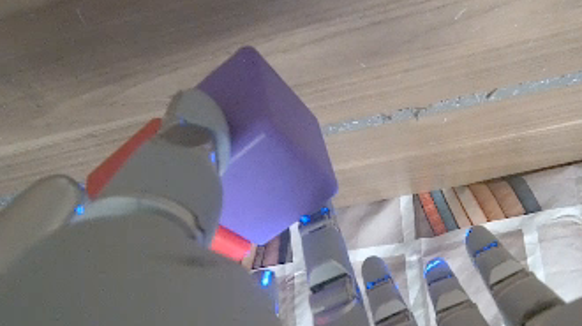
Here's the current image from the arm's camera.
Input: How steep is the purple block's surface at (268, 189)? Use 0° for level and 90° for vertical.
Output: 35 degrees
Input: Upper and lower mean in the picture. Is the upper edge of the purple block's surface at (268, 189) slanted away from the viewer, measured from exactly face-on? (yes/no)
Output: no
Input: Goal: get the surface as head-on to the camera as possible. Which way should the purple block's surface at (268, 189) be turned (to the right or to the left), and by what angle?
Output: turn it 7 degrees to the left
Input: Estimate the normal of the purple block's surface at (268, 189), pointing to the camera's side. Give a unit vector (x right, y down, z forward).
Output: (0.13, 0.58, -0.80)
